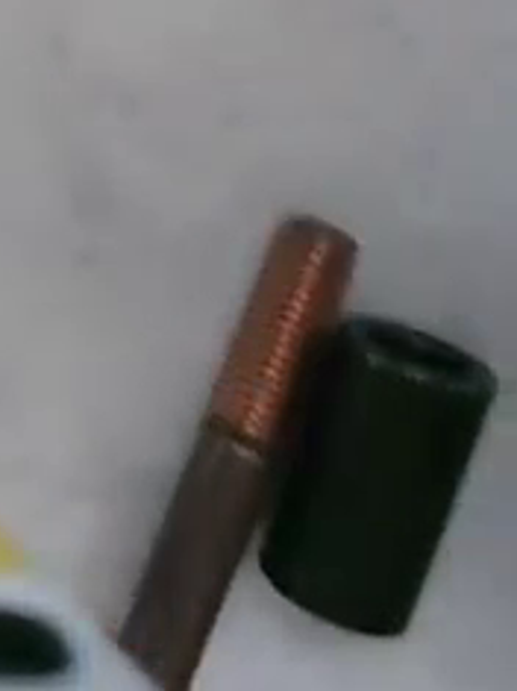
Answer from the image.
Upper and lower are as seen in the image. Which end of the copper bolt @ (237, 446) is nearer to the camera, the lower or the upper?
the upper end
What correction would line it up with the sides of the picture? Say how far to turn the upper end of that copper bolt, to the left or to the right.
turn it to the left by 21°
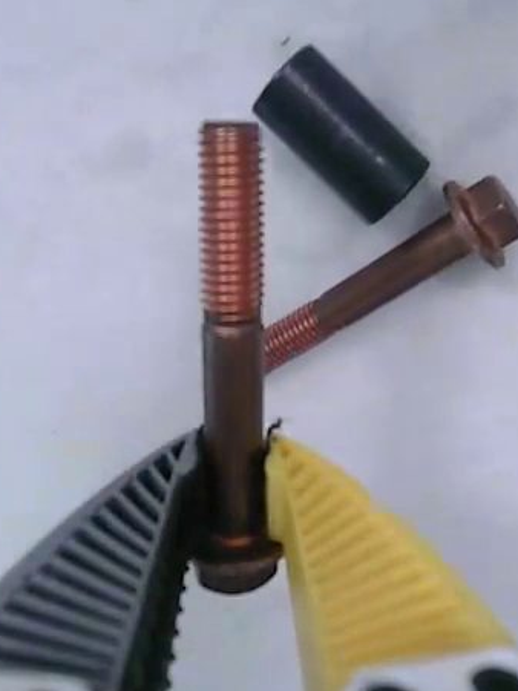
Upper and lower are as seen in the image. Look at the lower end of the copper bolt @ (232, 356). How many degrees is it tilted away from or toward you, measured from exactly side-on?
away from me by 18°
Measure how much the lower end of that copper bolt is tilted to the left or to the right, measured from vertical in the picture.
to the right by 1°
